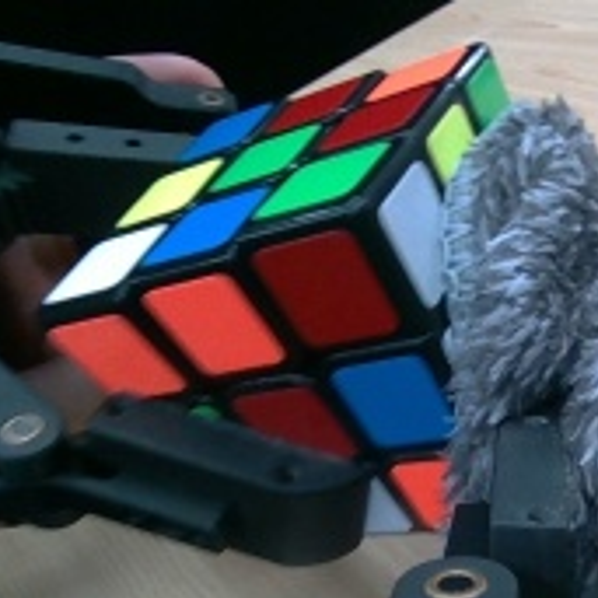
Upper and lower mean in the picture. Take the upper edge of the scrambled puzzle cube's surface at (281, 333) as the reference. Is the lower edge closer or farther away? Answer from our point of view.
farther away
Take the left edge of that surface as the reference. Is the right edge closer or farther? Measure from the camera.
closer
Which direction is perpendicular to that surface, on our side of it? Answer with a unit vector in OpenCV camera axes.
[-0.37, 0.58, -0.73]
